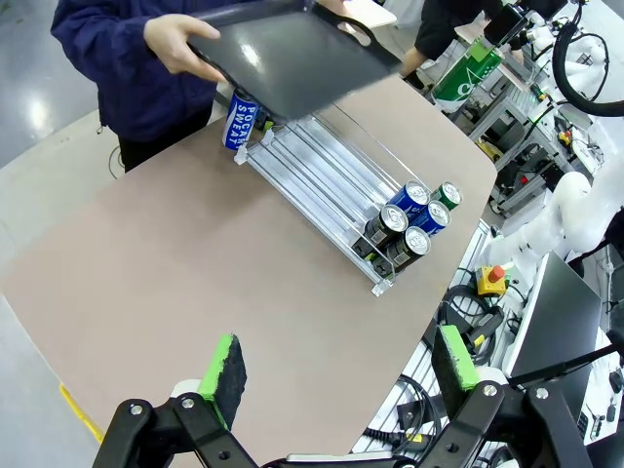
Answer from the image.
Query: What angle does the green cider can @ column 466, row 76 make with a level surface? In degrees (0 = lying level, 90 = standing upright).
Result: 79 degrees
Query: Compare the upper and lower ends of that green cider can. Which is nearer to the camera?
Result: the upper end
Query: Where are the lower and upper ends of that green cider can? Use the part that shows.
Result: column 438, row 106 and column 494, row 46
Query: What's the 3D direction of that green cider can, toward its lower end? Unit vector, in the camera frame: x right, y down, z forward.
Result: (-0.27, 0.31, 0.91)
